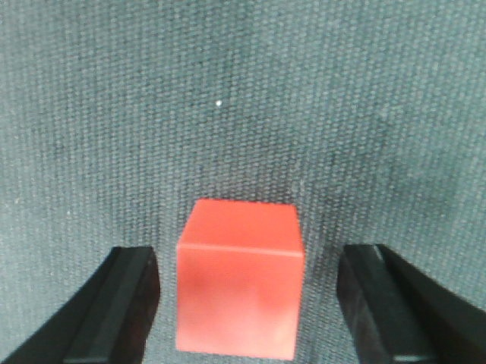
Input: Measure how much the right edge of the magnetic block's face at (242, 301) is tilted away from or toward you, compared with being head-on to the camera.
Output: Toward me by 4 degrees
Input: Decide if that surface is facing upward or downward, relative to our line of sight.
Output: Downward
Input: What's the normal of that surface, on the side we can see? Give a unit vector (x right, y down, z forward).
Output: [-0.06, 0.26, -0.96]
